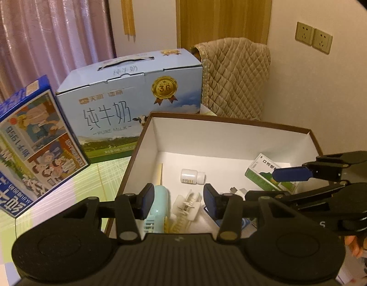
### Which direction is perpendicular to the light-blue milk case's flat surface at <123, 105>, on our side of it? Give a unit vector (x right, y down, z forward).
[0.26, 0.70, -0.66]

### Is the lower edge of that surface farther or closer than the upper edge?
farther

